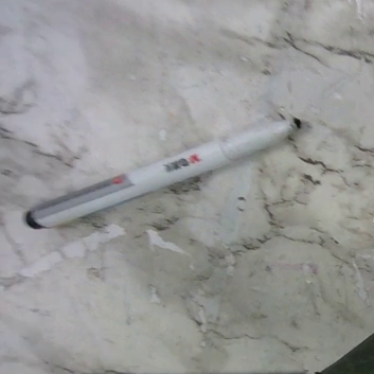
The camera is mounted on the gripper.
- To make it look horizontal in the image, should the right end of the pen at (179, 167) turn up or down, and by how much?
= Turn it down by 20°.
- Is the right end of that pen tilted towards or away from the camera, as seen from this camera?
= Towards.
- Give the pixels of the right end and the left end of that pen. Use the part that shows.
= (300, 122) and (27, 223)
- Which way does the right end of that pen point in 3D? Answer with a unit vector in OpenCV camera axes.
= x=0.72, y=-0.31, z=-0.62
